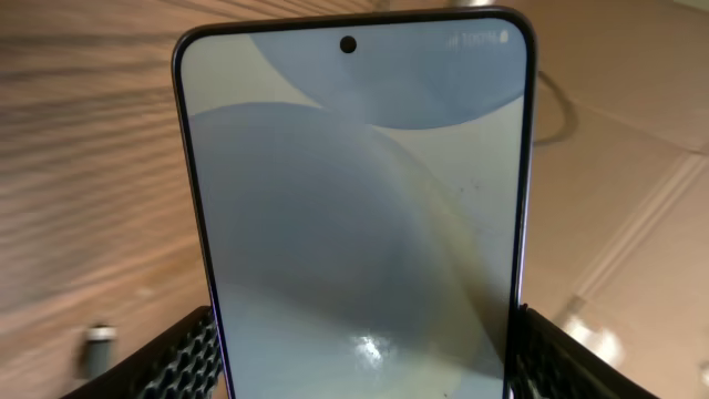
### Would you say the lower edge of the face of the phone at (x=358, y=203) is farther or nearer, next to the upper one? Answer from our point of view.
farther

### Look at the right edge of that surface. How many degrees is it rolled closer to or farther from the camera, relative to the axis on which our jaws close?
2 degrees closer

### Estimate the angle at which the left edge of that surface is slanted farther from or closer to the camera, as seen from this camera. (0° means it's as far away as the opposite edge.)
2 degrees farther

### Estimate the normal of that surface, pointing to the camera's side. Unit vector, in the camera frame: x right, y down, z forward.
(-0.04, 0.26, -0.96)

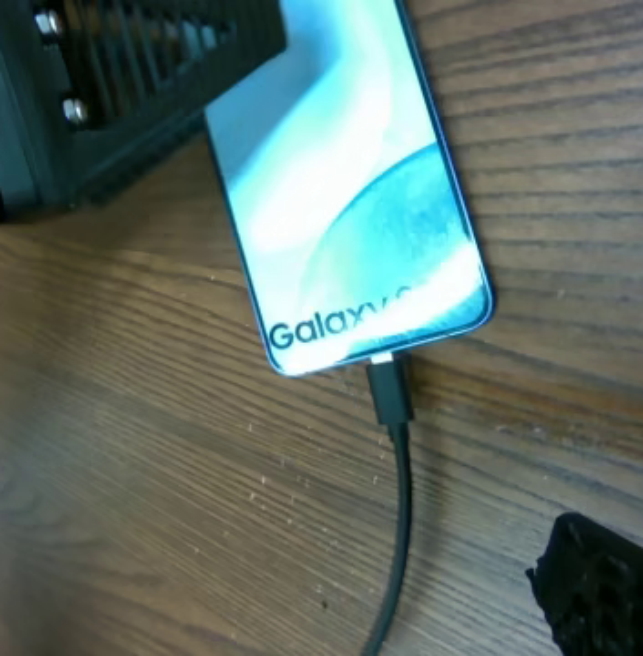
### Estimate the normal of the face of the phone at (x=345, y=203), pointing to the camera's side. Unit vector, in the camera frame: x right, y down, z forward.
(-0.54, 0.14, -0.83)

